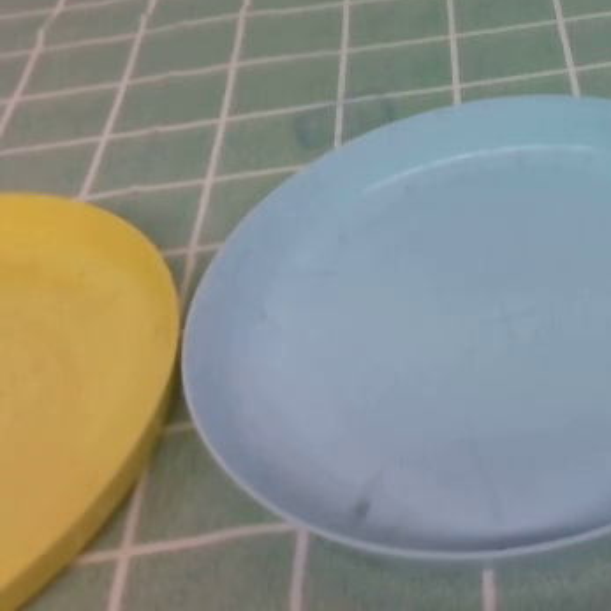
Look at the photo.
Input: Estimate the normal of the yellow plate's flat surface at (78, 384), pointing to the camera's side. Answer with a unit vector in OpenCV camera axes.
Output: x=-0.28, y=-0.64, z=-0.72
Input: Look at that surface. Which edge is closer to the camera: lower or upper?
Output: the lower edge
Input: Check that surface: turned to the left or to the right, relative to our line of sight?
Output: to the left
